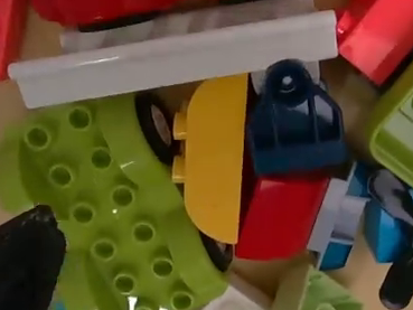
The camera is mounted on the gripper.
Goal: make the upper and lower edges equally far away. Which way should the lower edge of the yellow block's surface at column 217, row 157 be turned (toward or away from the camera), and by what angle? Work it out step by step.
Normal (right, down, forward): (-0.13, 0.40, -0.91)
Result: turn it 24 deg toward the camera
